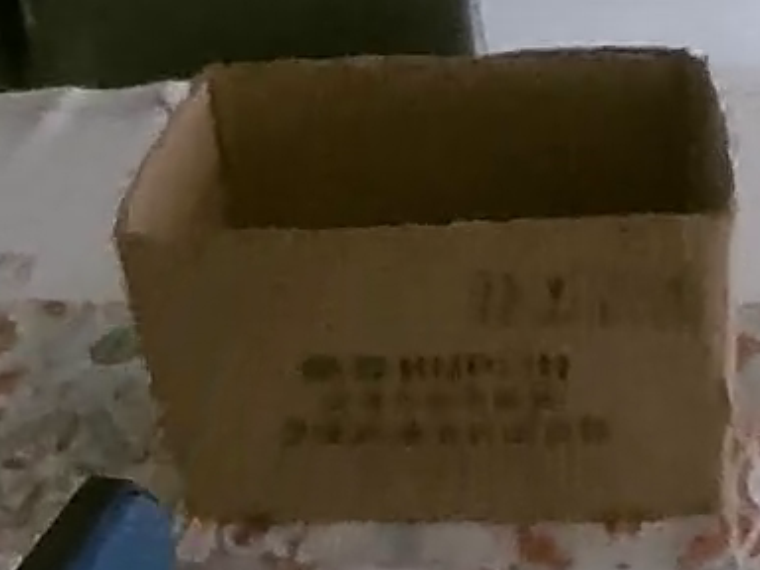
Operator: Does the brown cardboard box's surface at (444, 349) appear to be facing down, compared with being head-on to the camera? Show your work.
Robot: Normal (right, down, forward): (-0.14, 0.58, -0.80)
Result: yes
